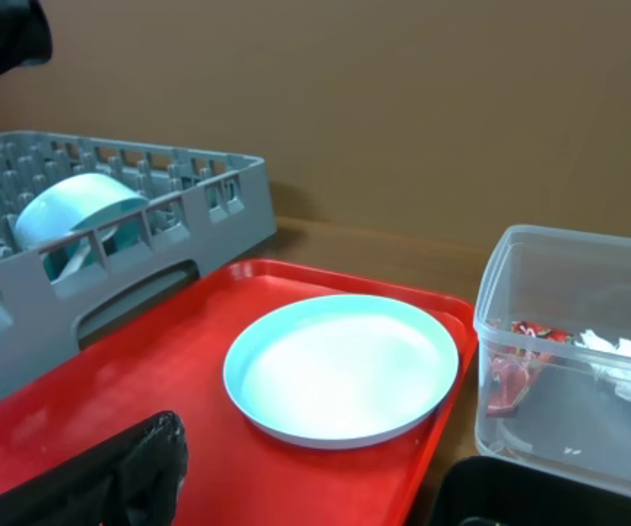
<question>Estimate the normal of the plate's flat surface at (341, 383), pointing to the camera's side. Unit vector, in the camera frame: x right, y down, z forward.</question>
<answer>[-0.07, -0.89, -0.45]</answer>
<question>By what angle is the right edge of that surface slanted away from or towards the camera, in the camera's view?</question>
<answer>5 degrees towards.</answer>
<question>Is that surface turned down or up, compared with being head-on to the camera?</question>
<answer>Up.</answer>
